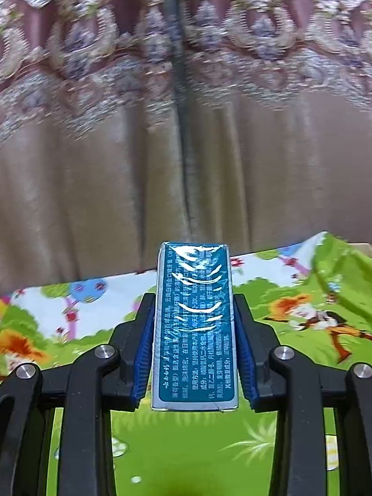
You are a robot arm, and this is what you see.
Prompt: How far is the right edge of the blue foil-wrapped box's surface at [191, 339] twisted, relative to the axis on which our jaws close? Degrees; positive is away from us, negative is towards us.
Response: -1

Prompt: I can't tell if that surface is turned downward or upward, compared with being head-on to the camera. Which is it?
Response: up

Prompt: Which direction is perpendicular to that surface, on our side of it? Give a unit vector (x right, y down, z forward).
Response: (-0.02, -0.52, -0.85)

